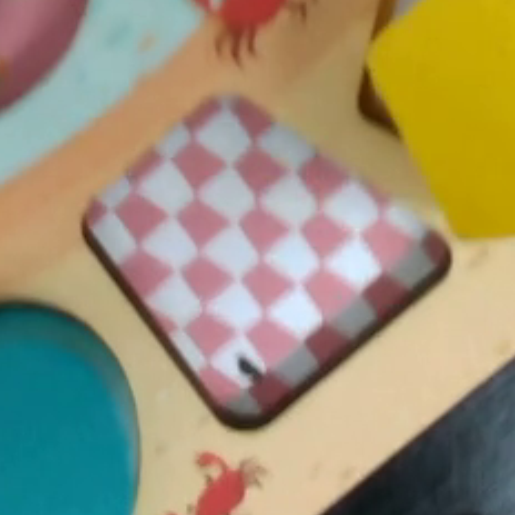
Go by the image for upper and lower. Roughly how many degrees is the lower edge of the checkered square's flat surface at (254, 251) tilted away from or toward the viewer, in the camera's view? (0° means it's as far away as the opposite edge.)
Away by 20°.
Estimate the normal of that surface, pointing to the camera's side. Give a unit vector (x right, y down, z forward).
[0.06, 0.34, -0.94]
